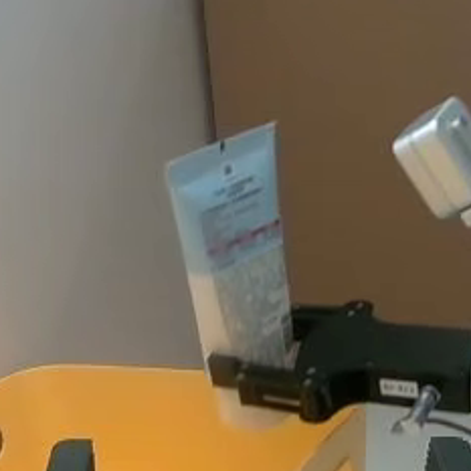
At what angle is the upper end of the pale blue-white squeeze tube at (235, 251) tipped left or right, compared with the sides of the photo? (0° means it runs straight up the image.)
7° left
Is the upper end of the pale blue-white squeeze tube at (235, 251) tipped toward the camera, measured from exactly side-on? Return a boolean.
true
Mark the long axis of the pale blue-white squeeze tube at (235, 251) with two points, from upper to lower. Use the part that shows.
(220, 129) and (248, 370)
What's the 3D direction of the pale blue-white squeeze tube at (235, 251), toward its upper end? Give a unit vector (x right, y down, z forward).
x=-0.11, y=-0.96, z=-0.25
